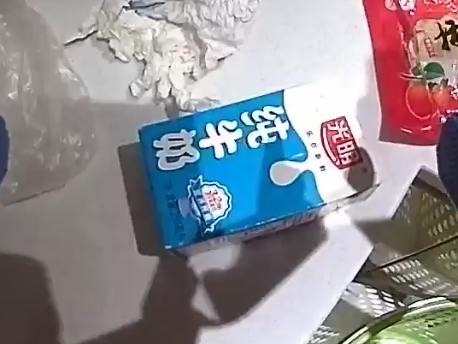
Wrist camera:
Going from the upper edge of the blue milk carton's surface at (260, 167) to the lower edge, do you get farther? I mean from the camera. No
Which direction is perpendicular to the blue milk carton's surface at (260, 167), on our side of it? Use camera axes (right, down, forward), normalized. (-0.04, -0.27, -0.96)
